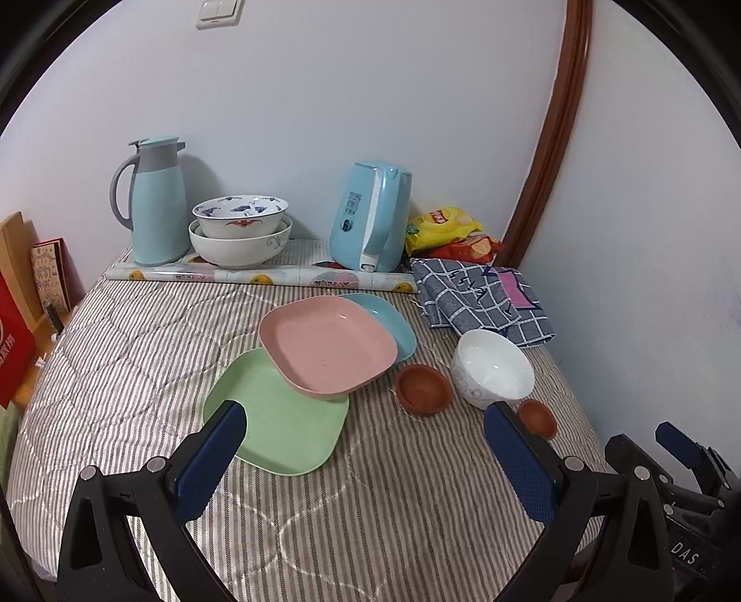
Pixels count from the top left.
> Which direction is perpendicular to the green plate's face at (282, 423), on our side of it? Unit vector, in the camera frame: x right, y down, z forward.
[0.19, -0.75, -0.63]
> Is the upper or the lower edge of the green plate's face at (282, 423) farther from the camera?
upper
